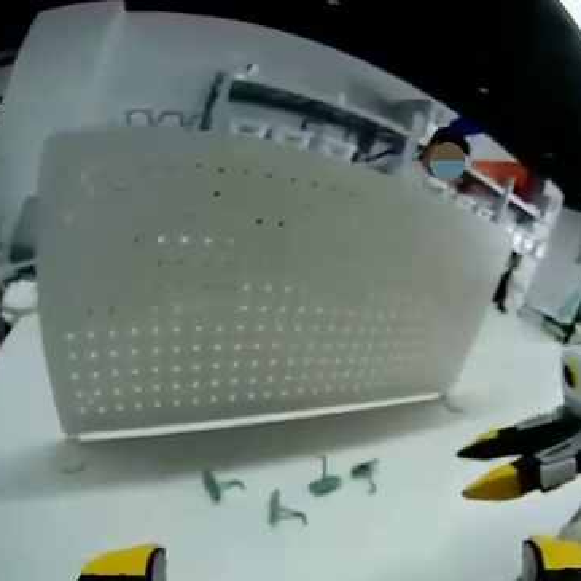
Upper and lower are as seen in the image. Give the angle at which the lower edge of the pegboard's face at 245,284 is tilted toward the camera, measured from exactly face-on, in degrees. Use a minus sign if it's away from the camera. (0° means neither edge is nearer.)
-19
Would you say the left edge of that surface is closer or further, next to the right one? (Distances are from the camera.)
closer
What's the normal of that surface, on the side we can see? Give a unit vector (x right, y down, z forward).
x=0.37, y=0.34, z=-0.87
